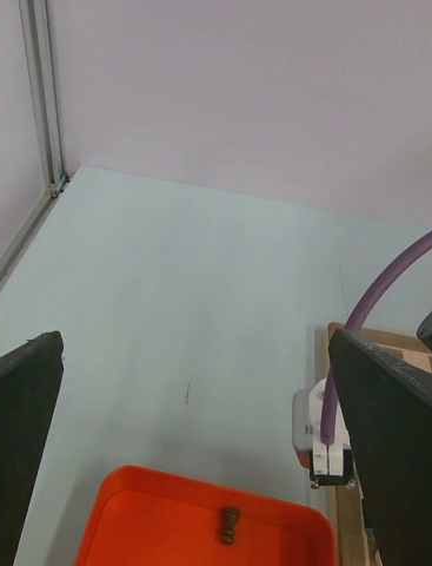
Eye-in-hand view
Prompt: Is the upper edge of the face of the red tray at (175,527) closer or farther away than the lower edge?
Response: farther away

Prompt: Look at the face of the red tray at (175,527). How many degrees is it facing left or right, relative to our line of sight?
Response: right by 3°

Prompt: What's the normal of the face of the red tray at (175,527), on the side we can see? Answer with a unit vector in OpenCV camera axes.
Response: [0.12, -0.67, -0.73]

